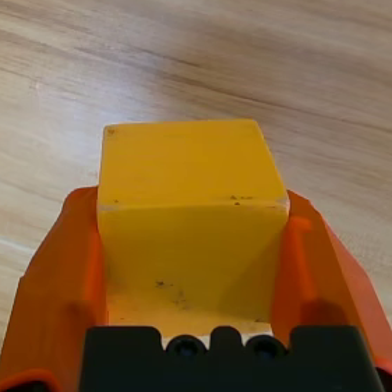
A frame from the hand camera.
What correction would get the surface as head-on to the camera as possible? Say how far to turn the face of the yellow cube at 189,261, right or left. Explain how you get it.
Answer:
Normal (right, down, forward): (0.06, 0.56, -0.83)
Result: turn it left by 4 deg
